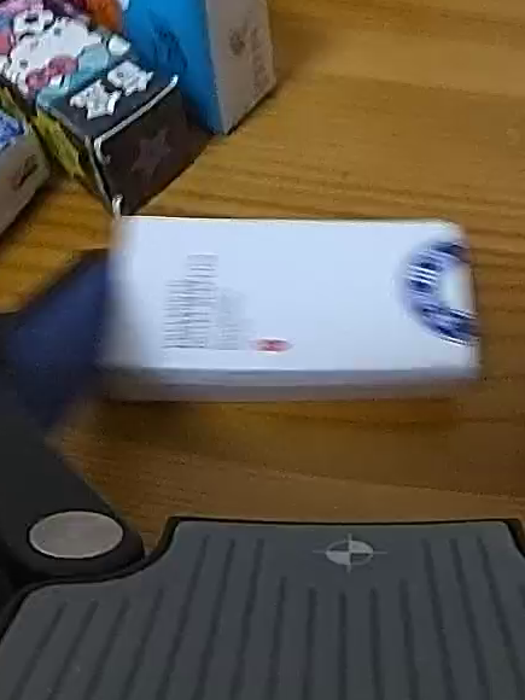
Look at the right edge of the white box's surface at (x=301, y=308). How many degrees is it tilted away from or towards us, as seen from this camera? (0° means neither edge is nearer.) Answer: 2 degrees towards.
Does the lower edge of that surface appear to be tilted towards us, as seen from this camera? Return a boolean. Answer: True
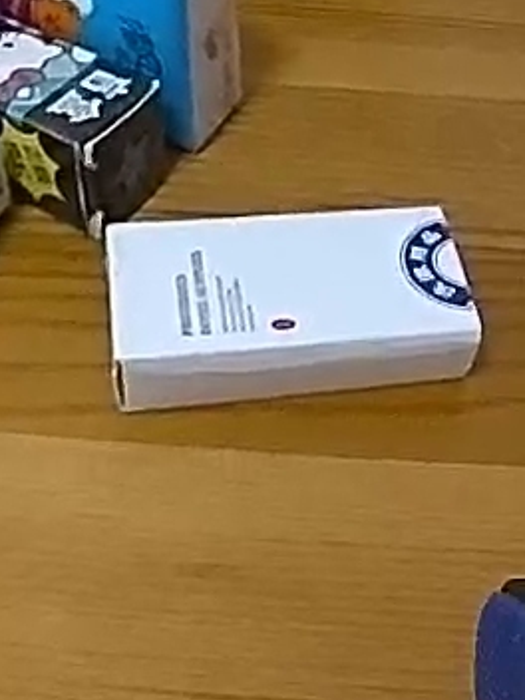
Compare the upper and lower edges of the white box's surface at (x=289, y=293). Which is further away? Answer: Upper.
